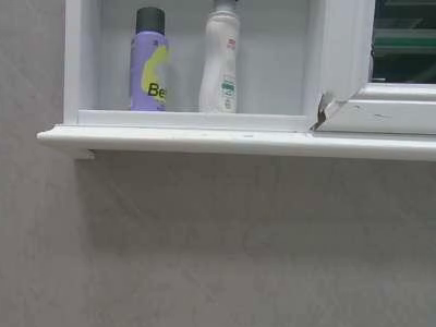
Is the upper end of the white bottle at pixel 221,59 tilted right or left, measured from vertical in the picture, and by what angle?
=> Right by 4 deg
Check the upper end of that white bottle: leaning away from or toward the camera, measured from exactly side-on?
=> Away from the camera
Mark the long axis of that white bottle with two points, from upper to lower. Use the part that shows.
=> 225,0 and 217,112
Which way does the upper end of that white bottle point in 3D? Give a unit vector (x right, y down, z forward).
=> x=0.07, y=-1.00, z=0.07
